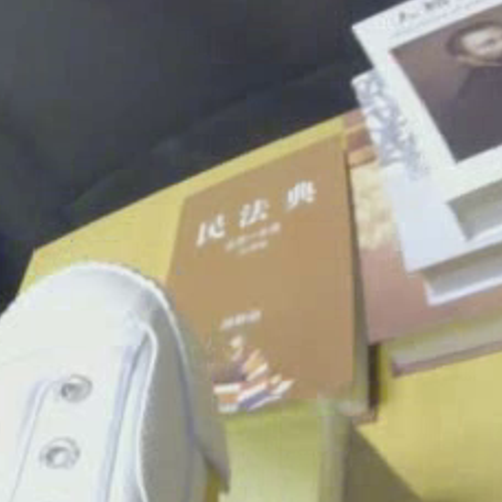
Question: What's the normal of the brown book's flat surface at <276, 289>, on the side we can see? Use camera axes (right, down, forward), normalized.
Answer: x=-0.56, y=-0.60, z=-0.57

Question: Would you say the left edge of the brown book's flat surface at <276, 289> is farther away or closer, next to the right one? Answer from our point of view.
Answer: farther away

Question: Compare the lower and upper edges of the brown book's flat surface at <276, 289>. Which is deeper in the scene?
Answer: the upper edge

